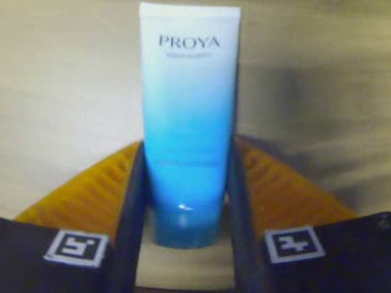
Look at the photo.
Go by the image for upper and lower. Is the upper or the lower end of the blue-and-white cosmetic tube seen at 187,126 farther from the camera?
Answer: lower
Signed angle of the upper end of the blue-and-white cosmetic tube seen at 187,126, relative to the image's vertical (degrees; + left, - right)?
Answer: -1
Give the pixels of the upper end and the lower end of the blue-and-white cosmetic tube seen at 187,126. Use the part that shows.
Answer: 189,4 and 185,247
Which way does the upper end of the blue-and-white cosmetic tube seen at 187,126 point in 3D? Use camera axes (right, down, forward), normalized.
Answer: (0.02, -0.88, -0.47)
